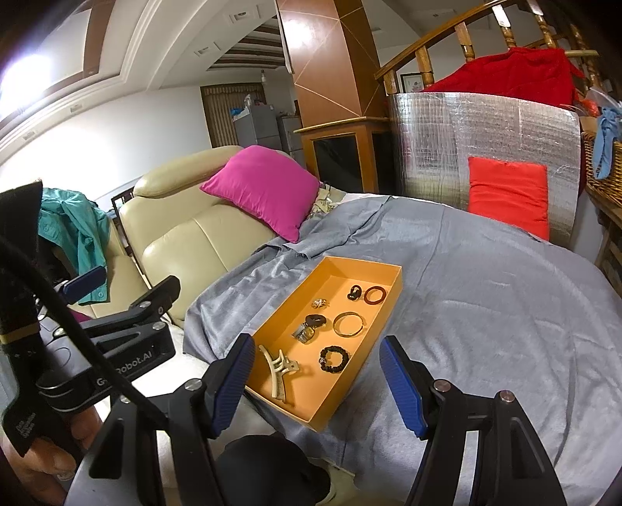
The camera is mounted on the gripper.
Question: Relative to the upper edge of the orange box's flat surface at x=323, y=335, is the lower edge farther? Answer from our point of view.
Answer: no

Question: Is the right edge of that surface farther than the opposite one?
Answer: no

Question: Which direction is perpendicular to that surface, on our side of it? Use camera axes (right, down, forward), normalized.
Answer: x=-0.26, y=-0.84, z=-0.48

